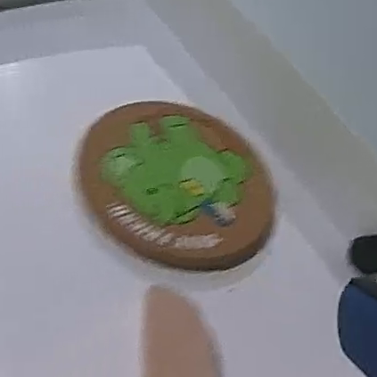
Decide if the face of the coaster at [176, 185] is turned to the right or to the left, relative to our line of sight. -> Right.
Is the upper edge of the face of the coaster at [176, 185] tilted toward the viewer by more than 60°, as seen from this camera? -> No.
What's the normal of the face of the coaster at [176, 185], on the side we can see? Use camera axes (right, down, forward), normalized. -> (0.30, -0.61, -0.73)
